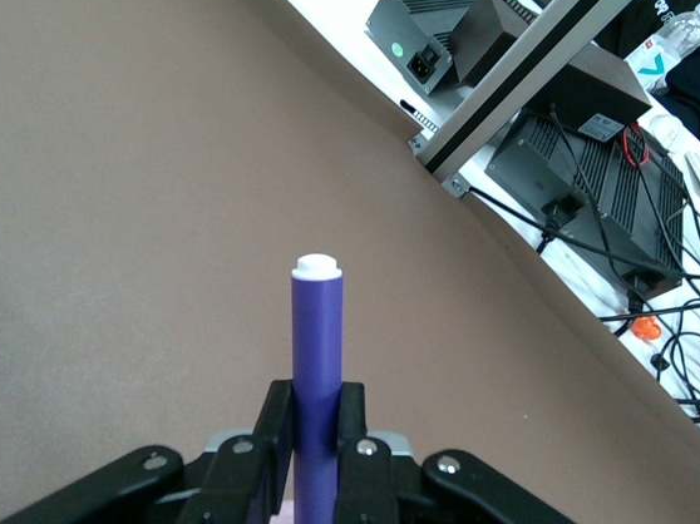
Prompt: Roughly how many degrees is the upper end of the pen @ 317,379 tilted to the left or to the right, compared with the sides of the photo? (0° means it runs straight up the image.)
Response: 1° right

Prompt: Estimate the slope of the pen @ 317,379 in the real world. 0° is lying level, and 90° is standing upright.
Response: 35°

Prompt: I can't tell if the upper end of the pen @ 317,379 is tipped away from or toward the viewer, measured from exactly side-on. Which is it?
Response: Toward

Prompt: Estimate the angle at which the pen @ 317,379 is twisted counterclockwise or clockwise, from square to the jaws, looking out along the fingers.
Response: 2° CW

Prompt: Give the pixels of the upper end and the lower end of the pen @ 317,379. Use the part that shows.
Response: 319,253 and 315,523

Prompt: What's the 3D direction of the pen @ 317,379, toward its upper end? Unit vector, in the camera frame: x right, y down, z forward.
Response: x=0.02, y=-0.99, z=-0.14

